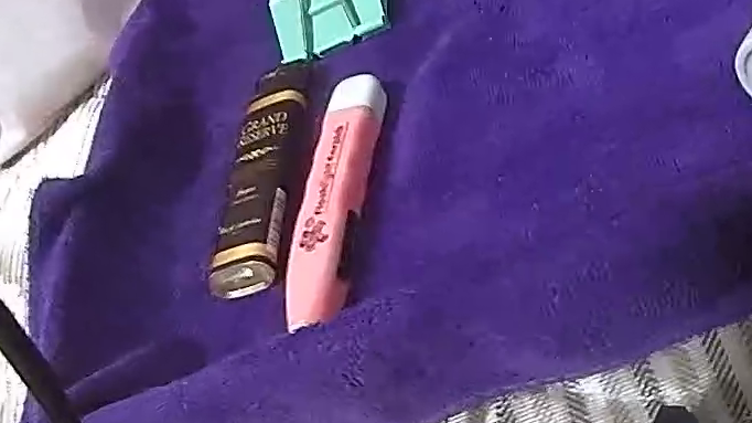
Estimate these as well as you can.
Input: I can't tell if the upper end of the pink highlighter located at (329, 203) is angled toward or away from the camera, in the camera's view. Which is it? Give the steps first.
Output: Ends: upper (367, 74); lower (303, 334)
Axis, lower to upper (right, down, forward): (0.18, -0.83, 0.53)
Result: Away
